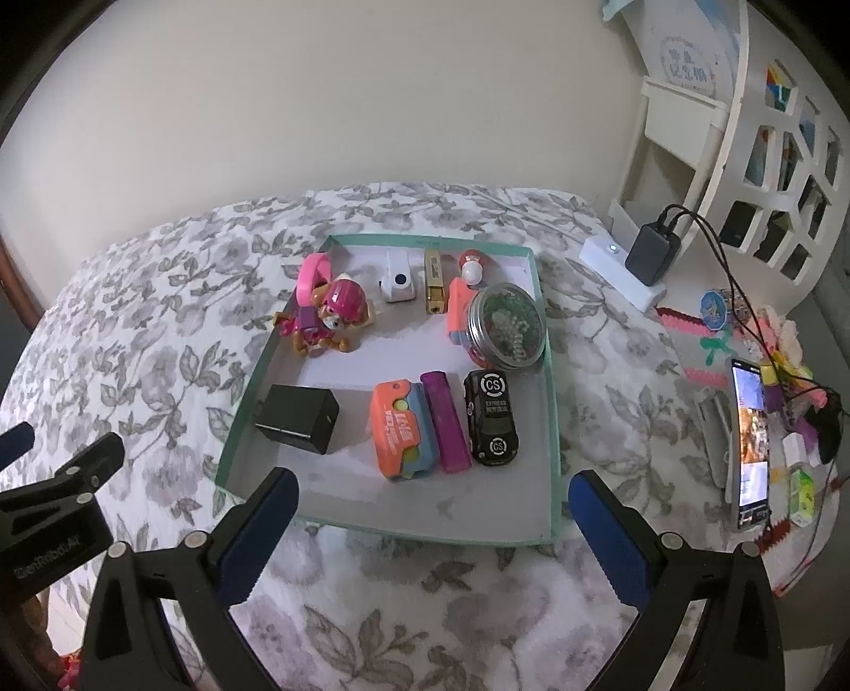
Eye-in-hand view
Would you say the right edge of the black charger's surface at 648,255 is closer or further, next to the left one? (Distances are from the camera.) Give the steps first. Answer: Normal (right, down, forward): [-0.84, 0.45, -0.31]
Result: Closer
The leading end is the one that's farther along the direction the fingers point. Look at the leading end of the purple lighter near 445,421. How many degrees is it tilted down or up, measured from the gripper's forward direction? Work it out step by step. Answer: Ends: upper 433,370; lower 458,472
Axis, lower to upper (right, down, forward): [-0.19, -0.78, 0.59]
Fingers: [0.01, -0.17, 0.99]
Result: Up by 43 degrees
